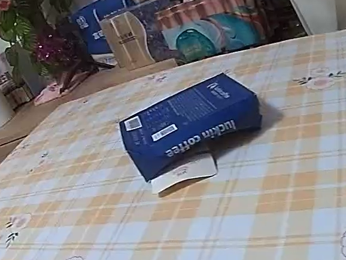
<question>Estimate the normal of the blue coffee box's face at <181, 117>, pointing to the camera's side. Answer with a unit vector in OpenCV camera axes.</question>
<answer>[-0.40, -0.81, -0.42]</answer>
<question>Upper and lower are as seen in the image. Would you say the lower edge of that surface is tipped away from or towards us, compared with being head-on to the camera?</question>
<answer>towards</answer>
